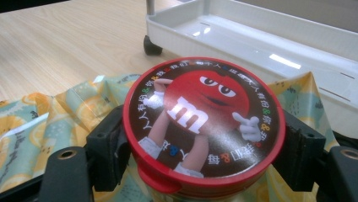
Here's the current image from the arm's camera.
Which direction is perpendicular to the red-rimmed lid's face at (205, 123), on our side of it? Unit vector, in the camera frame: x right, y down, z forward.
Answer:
[0.04, -0.64, -0.76]
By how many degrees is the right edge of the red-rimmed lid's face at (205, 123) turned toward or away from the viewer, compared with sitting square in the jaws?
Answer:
2 degrees away from the viewer.
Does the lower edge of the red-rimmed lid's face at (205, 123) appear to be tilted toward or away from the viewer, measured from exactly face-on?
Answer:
Toward the viewer.
